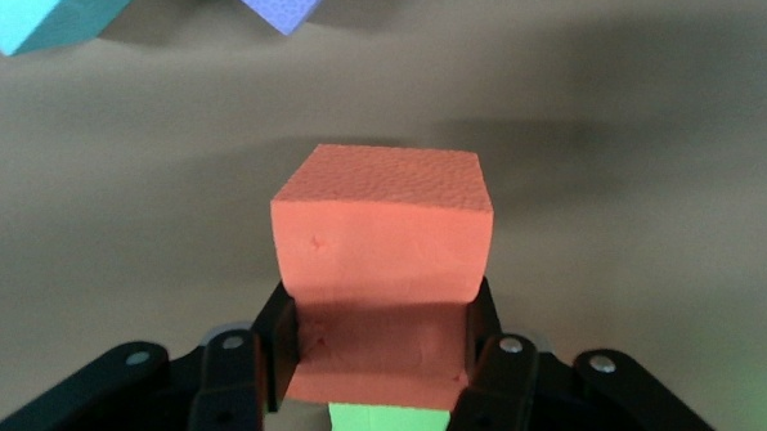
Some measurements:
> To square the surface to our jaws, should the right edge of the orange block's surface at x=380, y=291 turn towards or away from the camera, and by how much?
turn it away from the camera by 3°
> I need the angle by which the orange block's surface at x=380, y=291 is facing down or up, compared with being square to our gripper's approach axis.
down by 12°
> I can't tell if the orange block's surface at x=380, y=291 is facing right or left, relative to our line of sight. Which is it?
left
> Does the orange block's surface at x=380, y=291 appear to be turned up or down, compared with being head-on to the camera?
down
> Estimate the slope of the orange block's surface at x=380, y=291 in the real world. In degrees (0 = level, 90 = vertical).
8°
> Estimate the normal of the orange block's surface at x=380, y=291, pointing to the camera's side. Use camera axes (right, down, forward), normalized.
[-0.11, 0.45, -0.89]
